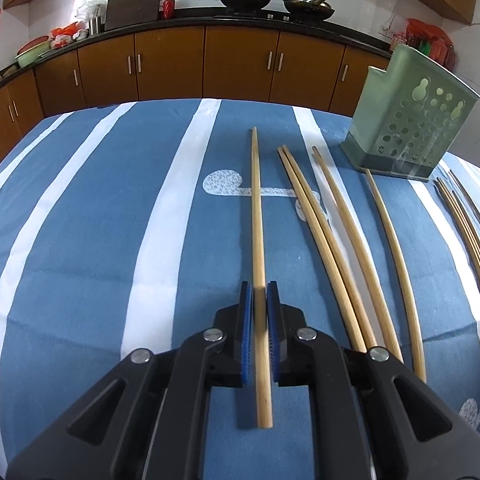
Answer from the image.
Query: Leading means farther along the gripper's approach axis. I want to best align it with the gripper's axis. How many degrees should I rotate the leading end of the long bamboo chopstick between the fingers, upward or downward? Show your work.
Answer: Ends: upper (253, 127); lower (265, 428)
Axis, lower to upper (right, down, forward): [0.02, -0.80, 0.61]
Fingers: [0.07, -0.30, 0.95]
Result: turn it 35 deg downward
